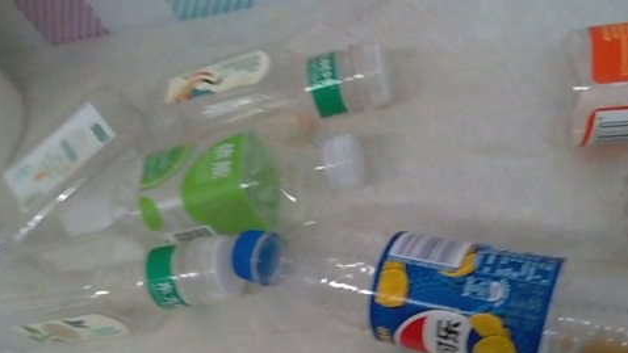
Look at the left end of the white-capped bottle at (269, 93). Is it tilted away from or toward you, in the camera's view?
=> Away from me
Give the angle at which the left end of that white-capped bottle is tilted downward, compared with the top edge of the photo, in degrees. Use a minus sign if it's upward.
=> 8
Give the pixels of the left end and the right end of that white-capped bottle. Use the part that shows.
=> (146, 110) and (390, 77)
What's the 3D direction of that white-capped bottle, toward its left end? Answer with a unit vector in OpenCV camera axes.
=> [-0.99, 0.11, 0.13]
